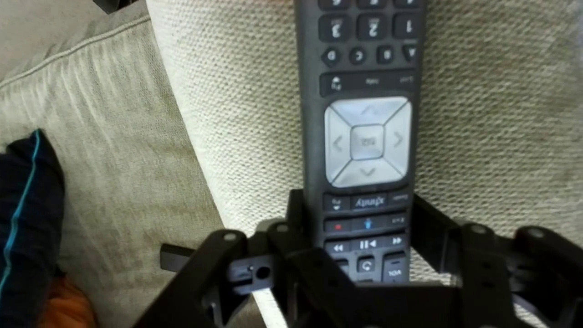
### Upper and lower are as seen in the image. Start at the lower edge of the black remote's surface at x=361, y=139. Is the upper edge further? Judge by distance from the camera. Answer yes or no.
no

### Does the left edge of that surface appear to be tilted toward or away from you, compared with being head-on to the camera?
toward

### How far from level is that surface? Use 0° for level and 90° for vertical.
20 degrees

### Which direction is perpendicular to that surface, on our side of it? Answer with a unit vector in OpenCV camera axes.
[0.10, 0.30, -0.95]

